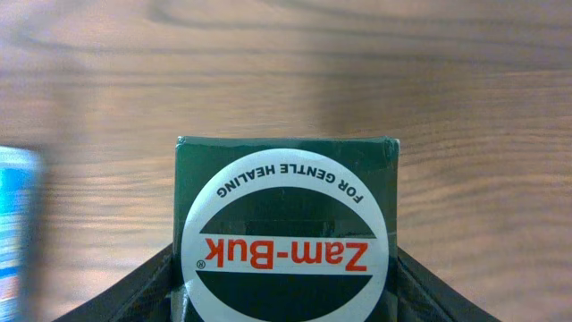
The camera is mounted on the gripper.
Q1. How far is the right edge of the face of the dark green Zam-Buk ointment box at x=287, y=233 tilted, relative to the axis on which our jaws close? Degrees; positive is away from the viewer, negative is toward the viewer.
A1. 0

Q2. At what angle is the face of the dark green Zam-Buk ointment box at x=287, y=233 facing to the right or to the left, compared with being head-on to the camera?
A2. to the right by 1°

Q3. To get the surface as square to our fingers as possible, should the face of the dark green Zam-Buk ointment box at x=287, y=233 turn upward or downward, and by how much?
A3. turn it downward by 28°

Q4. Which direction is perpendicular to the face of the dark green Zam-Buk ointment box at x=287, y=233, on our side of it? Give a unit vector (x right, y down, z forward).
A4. x=0.01, y=-0.05, z=-1.00

